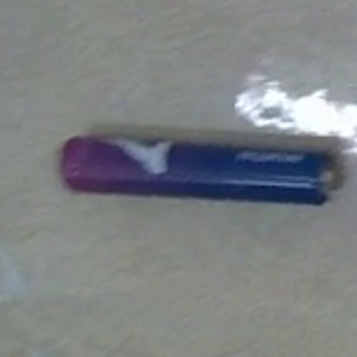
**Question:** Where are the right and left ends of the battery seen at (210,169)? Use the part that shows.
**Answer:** (341,175) and (59,163)

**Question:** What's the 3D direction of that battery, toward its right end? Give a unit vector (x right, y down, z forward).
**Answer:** x=0.94, y=0.03, z=-0.33

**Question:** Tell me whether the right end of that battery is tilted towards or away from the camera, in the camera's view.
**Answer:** Towards.

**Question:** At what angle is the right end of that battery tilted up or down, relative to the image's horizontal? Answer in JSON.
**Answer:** {"direction": "down", "degrees": 3}

